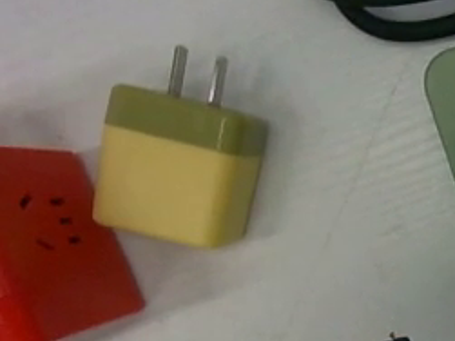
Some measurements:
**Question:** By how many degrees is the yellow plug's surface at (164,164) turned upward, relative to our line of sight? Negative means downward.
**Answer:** 1

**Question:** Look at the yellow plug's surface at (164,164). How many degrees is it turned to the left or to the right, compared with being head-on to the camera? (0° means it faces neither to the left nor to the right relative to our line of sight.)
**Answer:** To the left by 25°.

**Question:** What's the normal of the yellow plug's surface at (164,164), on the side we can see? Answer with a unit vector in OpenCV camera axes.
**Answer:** [-0.35, -0.01, -0.94]

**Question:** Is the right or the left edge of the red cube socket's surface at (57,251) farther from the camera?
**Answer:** The right edge.

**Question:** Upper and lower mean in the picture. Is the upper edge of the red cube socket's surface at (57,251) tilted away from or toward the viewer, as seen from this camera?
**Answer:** Away from the viewer.

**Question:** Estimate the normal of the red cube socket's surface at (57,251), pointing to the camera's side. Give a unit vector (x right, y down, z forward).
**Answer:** [0.87, -0.35, -0.35]

